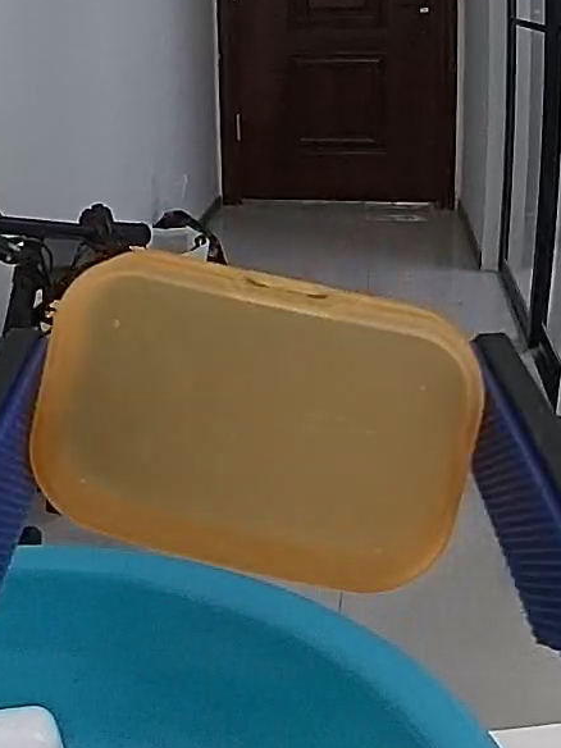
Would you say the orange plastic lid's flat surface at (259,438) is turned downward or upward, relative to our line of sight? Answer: down
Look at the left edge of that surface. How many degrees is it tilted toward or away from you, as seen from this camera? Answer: 6° away
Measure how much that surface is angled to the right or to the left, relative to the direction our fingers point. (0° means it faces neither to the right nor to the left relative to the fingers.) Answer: 8° left
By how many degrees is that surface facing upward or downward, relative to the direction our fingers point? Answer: 26° up
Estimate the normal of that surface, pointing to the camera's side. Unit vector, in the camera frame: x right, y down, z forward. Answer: (-0.08, 0.10, -0.99)
